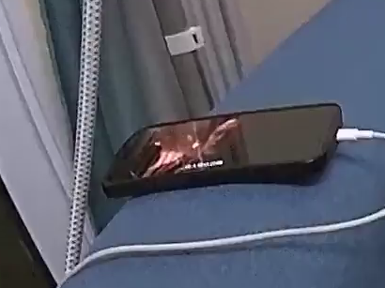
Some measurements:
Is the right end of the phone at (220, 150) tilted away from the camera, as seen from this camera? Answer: no
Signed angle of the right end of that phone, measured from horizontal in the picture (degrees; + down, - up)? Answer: -7
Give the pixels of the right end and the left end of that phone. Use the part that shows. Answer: (343, 137) and (99, 169)
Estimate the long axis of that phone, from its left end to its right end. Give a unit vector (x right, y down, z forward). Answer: x=0.92, y=-0.10, z=-0.38
